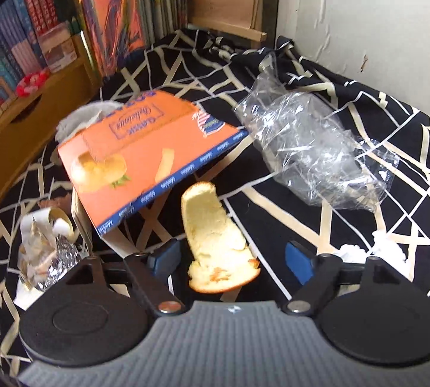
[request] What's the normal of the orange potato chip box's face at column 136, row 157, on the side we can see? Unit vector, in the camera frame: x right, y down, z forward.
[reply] [0.18, -0.43, -0.89]
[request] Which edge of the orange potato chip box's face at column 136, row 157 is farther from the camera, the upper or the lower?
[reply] the upper edge
